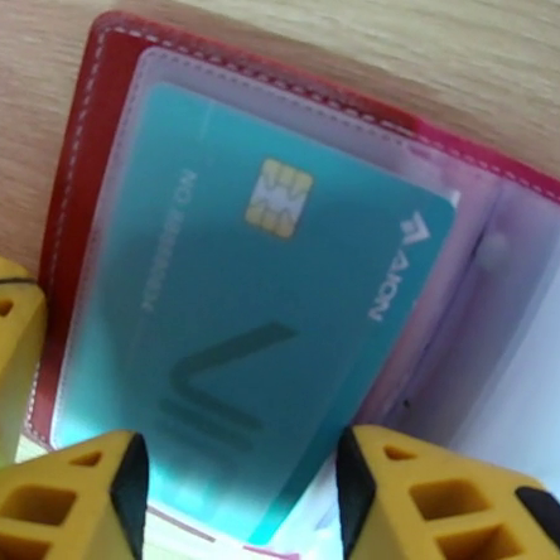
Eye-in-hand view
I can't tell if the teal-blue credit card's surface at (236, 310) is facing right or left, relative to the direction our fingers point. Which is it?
Left
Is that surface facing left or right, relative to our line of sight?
Left
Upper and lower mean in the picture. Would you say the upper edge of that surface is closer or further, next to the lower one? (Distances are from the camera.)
Closer
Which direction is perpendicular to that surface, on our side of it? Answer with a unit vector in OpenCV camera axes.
(-0.21, 0.31, -0.93)
